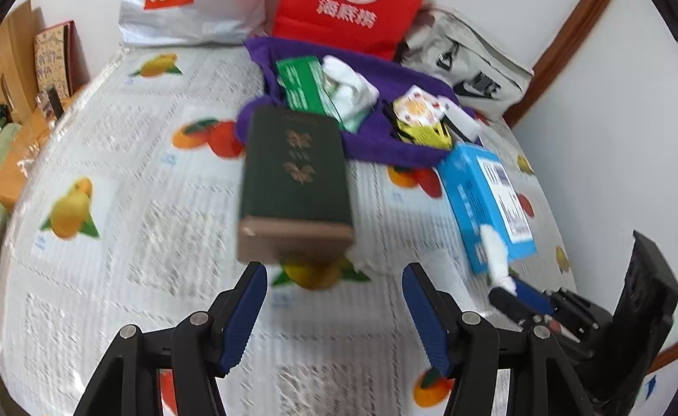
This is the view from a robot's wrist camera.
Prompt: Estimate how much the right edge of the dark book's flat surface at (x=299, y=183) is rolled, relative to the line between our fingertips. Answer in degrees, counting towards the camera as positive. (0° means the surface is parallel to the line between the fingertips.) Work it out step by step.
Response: Normal (right, down, forward): x=0.33, y=-0.48, z=-0.81
Line between the fingertips: x=1.00, y=0.01, z=0.03
Result: -17

